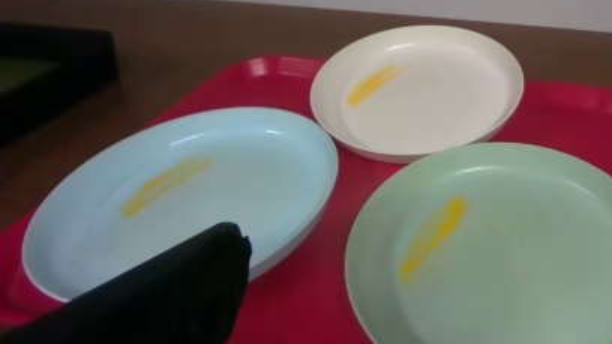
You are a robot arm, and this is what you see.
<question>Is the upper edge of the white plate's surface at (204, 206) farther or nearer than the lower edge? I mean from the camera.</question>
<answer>Farther.</answer>
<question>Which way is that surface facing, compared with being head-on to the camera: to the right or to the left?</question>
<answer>To the left.</answer>
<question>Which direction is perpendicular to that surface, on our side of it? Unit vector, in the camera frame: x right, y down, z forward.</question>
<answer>[-0.18, -0.75, -0.64]</answer>
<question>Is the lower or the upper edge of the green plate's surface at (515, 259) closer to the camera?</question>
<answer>The lower edge.</answer>
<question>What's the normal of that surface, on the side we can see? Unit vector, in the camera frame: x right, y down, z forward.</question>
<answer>[-0.19, -0.74, -0.64]</answer>
